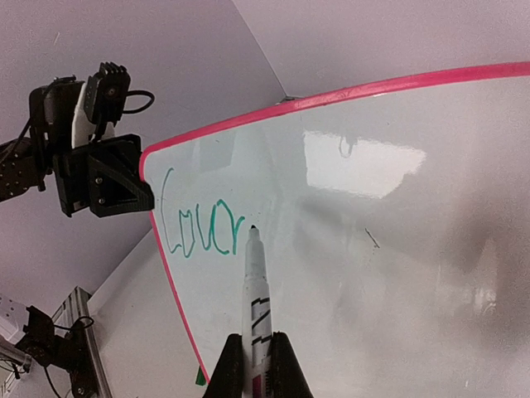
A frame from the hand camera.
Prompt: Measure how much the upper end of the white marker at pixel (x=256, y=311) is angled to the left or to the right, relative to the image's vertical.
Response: To the left by 1 degree

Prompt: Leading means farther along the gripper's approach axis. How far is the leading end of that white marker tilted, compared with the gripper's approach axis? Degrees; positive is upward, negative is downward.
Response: 8

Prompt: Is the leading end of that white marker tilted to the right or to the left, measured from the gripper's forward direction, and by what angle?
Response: To the left by 1 degree

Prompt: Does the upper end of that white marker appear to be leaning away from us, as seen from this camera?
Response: Yes

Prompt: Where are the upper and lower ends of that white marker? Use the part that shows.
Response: (x=254, y=225) and (x=258, y=397)

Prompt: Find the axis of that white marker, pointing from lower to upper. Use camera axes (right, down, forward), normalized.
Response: [-0.04, -0.56, 0.83]

